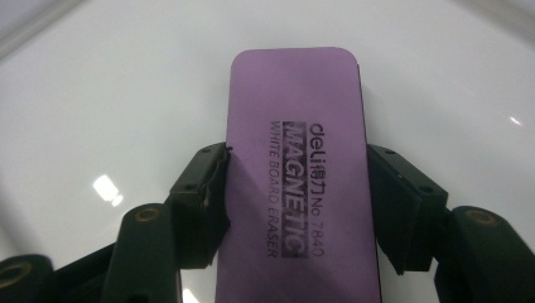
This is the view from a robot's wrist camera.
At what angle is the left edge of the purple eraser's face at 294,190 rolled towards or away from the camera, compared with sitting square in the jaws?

5 degrees away

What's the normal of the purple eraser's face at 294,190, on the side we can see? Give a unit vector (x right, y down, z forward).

x=-0.08, y=-0.26, z=-0.96

